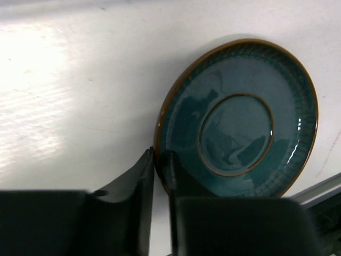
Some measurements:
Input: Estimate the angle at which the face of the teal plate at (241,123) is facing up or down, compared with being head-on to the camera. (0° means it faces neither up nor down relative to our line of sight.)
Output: 16° down
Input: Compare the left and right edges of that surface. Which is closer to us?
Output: left
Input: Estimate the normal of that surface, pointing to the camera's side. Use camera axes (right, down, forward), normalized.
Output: x=0.30, y=0.25, z=-0.92
